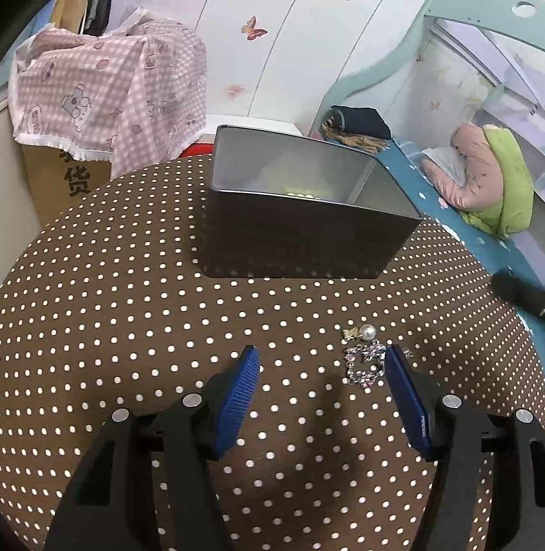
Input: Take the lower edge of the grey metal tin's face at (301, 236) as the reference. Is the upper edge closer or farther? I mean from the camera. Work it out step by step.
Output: Normal (right, down, forward): x=0.15, y=0.79, z=-0.59
Result: closer
